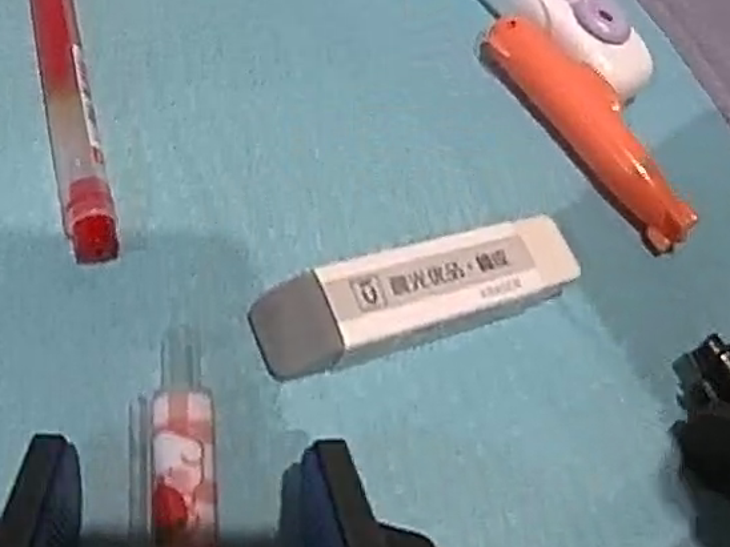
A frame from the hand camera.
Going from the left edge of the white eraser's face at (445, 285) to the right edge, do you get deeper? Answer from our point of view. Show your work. Normal (right, down, forward): (0.33, -0.43, -0.84)
Result: yes
